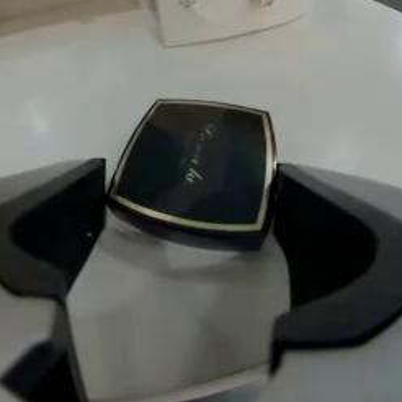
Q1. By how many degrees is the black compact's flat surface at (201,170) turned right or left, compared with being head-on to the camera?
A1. left by 2°

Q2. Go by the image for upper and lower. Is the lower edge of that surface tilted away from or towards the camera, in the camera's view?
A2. towards the camera

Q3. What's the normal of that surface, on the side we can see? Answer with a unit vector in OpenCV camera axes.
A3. (-0.04, -0.40, -0.92)

